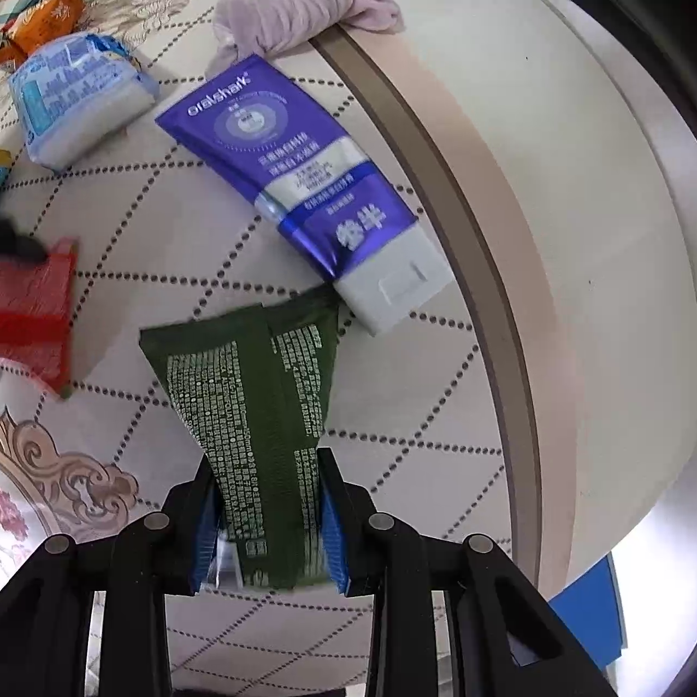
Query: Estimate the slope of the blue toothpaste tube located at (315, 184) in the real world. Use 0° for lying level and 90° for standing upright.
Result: 1 deg
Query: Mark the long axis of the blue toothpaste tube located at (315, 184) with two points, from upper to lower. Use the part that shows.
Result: (199, 75) and (413, 311)
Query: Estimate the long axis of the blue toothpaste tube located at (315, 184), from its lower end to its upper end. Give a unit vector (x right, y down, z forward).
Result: (-0.58, -0.80, -0.17)
